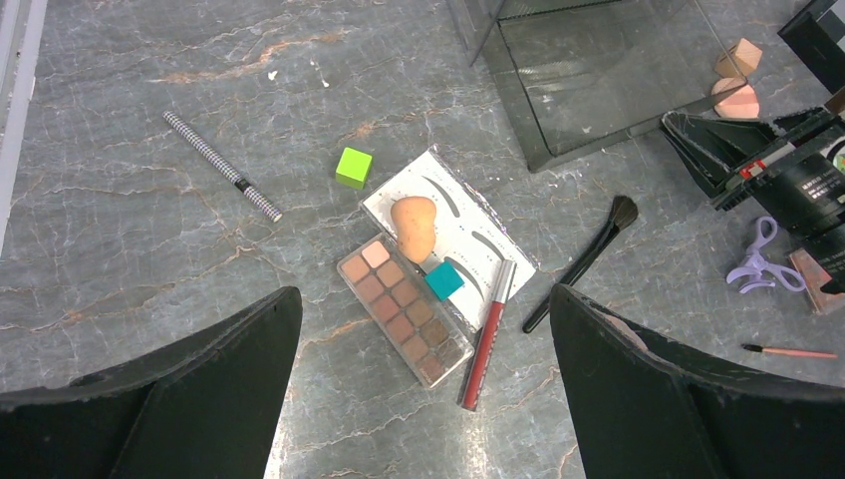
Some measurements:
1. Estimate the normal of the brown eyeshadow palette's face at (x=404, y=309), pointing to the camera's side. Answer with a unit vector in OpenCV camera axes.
x=0.18, y=-0.22, z=-0.96
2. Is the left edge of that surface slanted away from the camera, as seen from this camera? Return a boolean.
false
